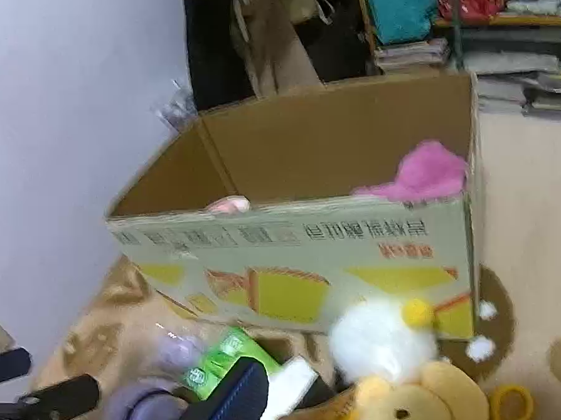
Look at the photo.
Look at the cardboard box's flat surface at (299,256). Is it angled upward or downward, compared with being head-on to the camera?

down

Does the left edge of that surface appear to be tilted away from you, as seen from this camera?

yes

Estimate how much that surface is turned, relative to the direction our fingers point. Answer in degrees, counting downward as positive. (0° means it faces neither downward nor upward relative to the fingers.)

34

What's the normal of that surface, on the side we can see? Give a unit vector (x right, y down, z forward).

(-0.36, 0.68, -0.64)

